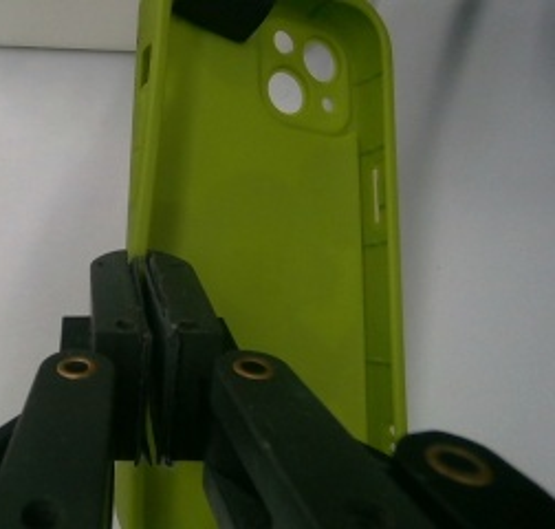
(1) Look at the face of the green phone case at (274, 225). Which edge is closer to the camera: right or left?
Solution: Left.
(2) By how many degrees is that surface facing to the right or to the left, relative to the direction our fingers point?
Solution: 8 deg right.
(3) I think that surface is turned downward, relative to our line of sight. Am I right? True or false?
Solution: False.
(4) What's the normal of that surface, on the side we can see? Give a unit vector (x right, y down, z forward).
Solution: (0.48, -0.14, -0.86)
